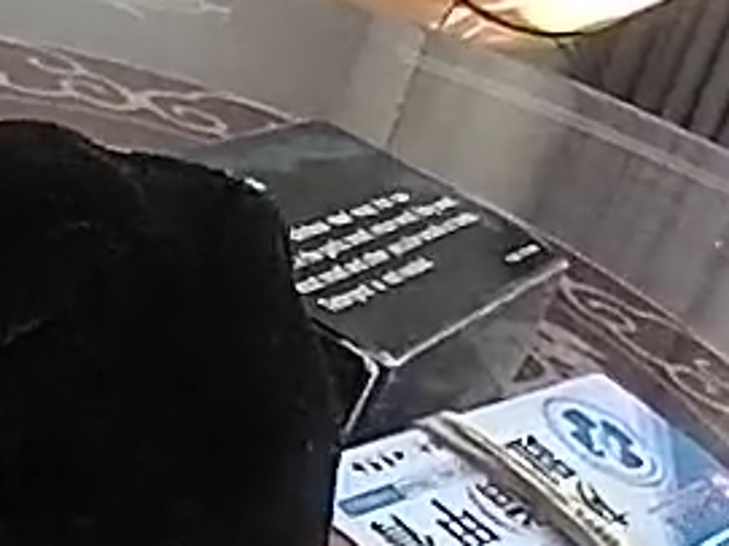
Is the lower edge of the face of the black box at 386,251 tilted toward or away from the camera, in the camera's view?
toward the camera
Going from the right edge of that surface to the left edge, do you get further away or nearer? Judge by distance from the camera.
nearer
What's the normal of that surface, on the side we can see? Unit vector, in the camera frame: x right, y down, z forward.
x=0.40, y=-0.85, z=-0.34
